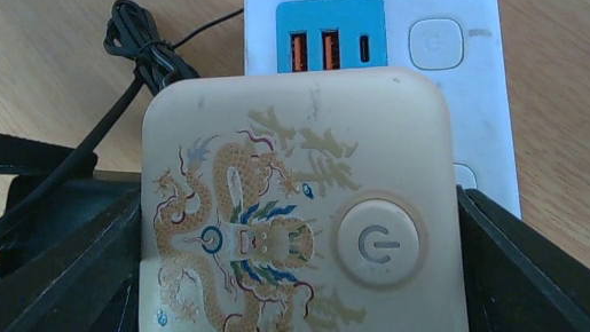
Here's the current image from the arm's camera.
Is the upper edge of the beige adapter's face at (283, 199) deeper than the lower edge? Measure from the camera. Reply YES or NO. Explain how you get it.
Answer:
Normal (right, down, forward): (-0.20, 0.09, -0.98)
Result: NO
